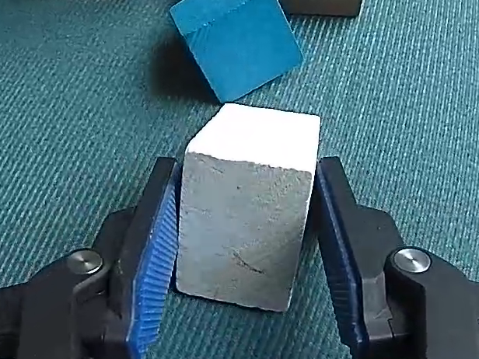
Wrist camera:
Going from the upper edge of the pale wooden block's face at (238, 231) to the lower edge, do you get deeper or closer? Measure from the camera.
deeper

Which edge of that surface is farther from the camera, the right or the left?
the left edge

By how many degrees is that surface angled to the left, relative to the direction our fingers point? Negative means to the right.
9

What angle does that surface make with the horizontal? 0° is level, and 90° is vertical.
41°

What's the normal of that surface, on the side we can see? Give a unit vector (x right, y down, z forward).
[-0.18, 0.34, -0.92]

